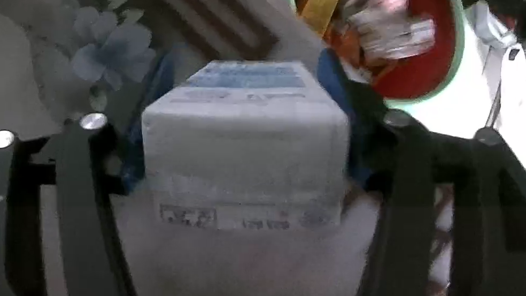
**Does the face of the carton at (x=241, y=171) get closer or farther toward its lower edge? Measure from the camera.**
farther

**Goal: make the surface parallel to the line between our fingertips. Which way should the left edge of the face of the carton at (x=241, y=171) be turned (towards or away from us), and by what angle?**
turn it 2° towards us

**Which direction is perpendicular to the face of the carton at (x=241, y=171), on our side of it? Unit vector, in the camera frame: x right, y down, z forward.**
(0.02, 0.42, -0.91)

